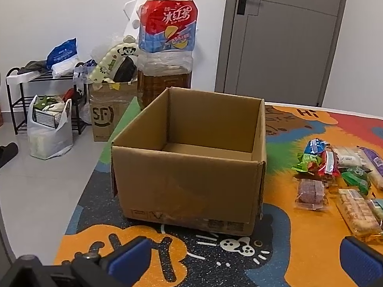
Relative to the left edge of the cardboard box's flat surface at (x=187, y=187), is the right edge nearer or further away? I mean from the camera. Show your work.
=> Normal (right, down, forward): (-0.21, 0.47, -0.85)
Result: Nearer.
